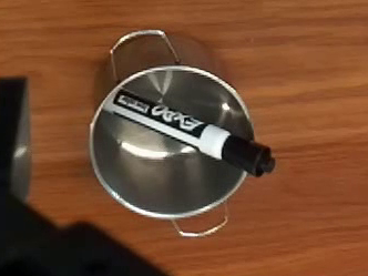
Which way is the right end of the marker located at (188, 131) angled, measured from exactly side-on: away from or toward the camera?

Toward

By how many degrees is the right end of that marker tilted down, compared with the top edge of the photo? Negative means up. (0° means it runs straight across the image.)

23

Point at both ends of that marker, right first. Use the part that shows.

(274, 167) and (105, 96)

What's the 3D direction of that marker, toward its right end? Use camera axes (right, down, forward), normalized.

x=0.81, y=0.34, z=-0.48

